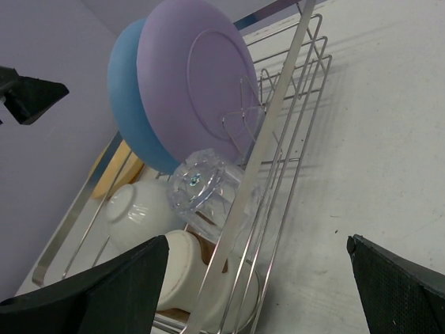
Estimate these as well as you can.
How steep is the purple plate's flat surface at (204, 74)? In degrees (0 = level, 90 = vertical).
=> 86 degrees
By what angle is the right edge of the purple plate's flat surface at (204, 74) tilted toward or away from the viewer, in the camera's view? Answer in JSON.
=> {"direction": "away", "degrees": 44}
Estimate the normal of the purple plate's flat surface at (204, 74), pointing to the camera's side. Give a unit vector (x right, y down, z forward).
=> x=0.72, y=0.01, z=-0.69
